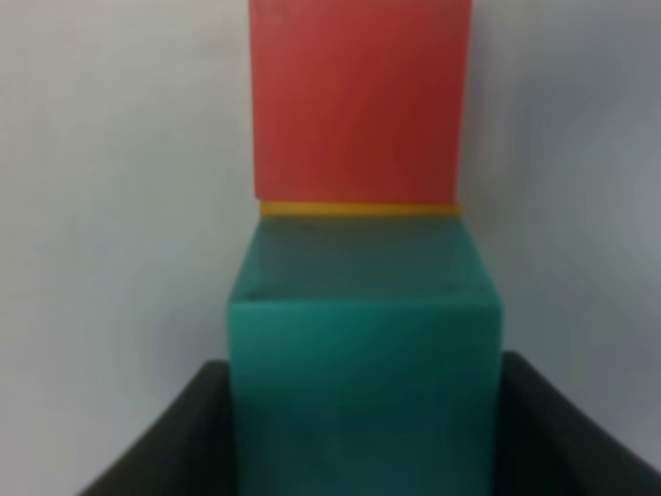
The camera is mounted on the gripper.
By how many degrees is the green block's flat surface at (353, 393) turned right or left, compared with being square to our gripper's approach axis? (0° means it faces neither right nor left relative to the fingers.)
0 deg
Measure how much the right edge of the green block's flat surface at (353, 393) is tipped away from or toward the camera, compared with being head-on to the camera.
4 deg away from the camera
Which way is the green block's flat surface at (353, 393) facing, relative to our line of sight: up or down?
Down
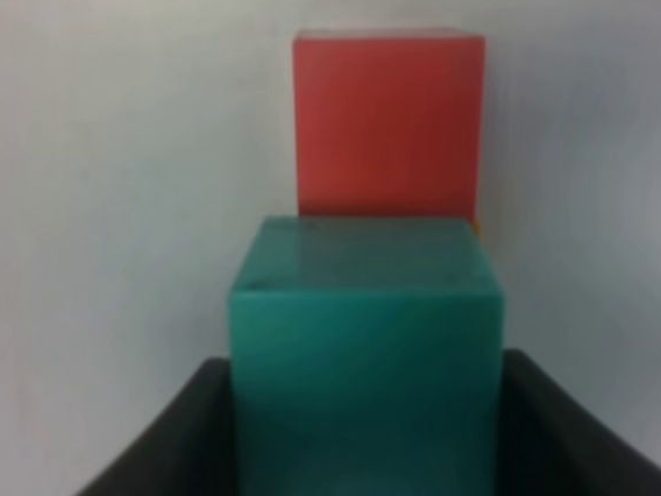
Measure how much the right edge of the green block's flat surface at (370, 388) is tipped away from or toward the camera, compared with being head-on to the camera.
4 deg away from the camera
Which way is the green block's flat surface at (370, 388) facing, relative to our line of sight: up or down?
Down
